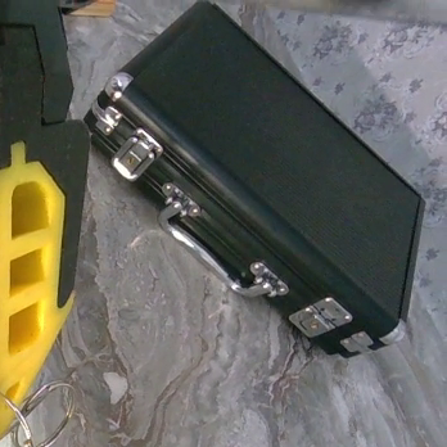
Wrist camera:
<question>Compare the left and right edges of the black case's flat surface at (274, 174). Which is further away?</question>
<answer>Right.</answer>
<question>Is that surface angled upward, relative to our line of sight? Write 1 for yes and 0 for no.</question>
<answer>1</answer>
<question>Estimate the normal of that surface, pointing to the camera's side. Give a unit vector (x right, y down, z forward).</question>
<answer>(0.63, -0.51, -0.59)</answer>
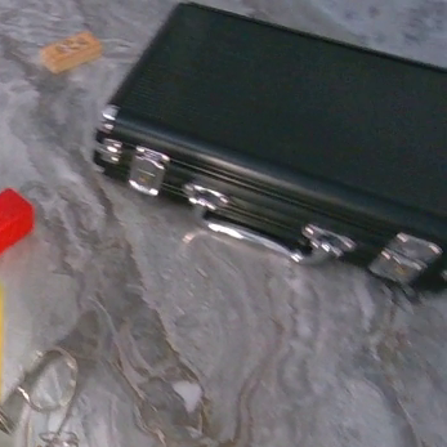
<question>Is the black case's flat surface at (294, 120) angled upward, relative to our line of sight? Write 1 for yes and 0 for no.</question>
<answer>1</answer>
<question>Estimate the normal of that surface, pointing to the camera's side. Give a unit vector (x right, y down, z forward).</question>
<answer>(0.28, -0.65, -0.71)</answer>
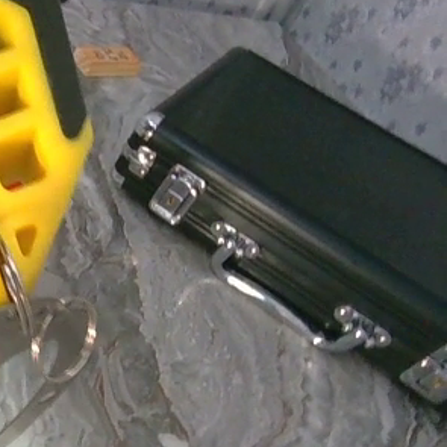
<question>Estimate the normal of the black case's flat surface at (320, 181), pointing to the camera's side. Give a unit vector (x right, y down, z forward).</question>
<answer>(0.49, -0.67, -0.55)</answer>
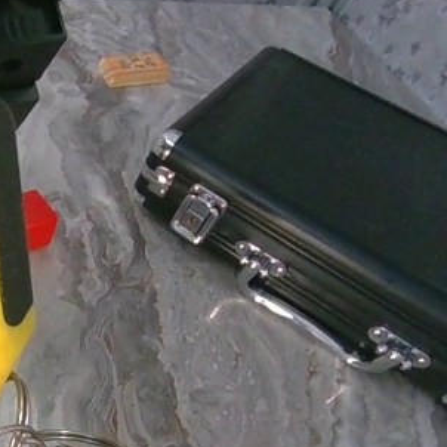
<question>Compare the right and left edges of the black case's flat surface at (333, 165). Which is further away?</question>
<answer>Right.</answer>
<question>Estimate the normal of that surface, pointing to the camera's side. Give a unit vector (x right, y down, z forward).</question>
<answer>(0.41, -0.67, -0.62)</answer>
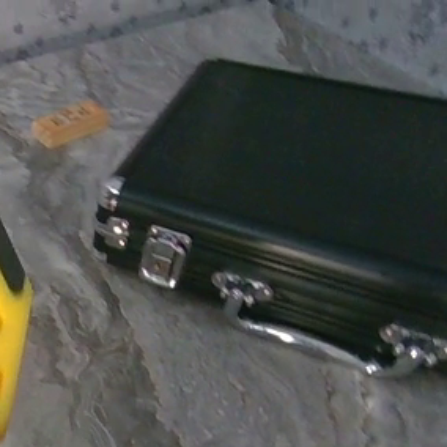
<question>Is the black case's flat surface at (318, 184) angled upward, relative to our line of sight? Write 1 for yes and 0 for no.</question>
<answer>1</answer>
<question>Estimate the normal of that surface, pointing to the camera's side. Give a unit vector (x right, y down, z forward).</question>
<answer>(0.20, -0.78, -0.60)</answer>
